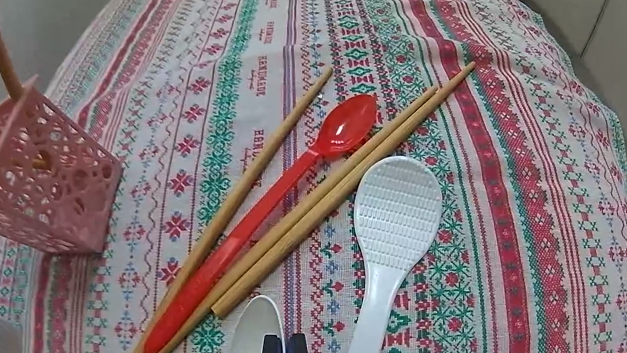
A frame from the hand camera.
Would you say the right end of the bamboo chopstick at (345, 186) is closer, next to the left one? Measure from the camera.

nope

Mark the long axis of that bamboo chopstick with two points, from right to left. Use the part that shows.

(474, 63) and (216, 314)

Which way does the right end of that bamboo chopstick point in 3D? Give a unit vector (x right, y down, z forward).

[0.70, -0.66, 0.29]

